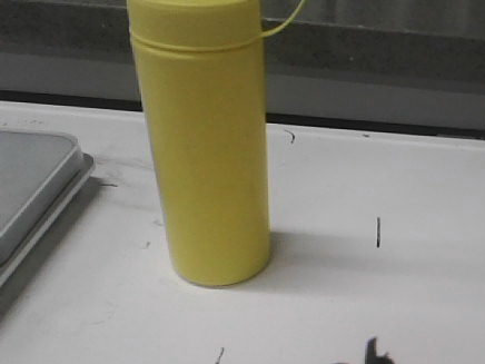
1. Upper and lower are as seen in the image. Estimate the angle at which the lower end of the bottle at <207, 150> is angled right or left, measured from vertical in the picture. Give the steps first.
Ends: lower <223, 285>; upper <189, 0>
Result: 7° right.
